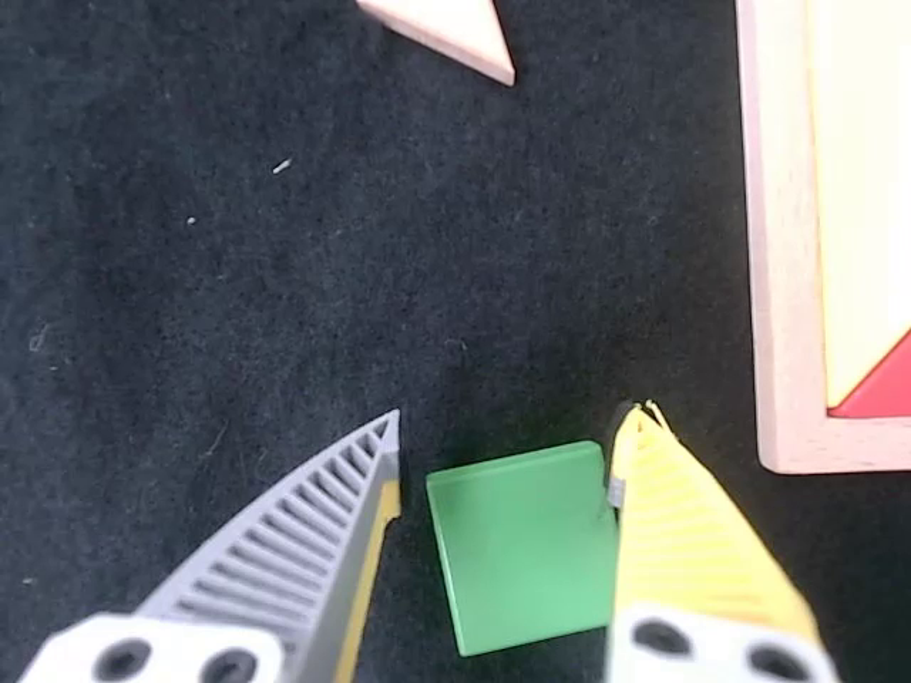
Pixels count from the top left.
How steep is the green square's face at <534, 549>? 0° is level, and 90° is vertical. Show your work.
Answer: Normal (right, down, forward): (-0.06, 0.00, -1.00)
Up: (-0.02, 0.06, -1.00)
Result: 4 deg
